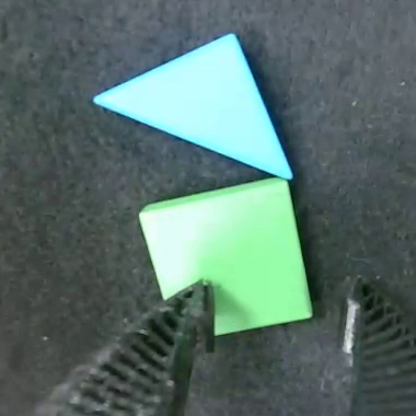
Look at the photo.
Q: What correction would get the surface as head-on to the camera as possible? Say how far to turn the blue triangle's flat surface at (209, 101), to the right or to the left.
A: turn it to the right by 2 deg
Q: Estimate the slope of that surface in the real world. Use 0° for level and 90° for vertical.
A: 4 deg
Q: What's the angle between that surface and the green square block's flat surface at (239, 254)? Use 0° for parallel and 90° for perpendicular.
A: 4 deg
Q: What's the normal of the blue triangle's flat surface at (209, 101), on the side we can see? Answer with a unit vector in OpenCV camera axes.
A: (-0.04, 0.24, -0.97)
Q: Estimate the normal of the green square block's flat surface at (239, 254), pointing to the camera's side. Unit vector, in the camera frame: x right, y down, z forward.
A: (-0.10, 0.20, -0.97)
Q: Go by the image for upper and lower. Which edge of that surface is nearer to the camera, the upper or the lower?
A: the upper edge
